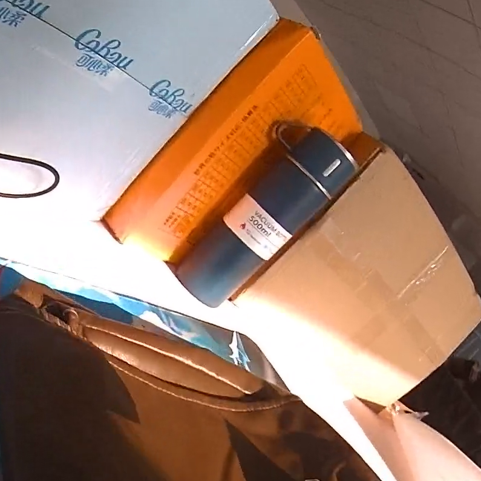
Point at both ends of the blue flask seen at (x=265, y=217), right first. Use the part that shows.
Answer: (x=340, y=144) and (x=190, y=293)
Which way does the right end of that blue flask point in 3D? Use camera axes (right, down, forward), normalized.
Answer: [0.69, -0.71, -0.14]
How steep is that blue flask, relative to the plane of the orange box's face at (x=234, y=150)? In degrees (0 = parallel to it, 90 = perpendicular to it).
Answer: 3°
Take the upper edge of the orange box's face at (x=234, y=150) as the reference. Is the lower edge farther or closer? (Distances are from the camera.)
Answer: Farther
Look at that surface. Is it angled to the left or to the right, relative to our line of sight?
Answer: Right
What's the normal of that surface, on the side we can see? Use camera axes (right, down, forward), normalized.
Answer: [0.59, 0.62, -0.52]
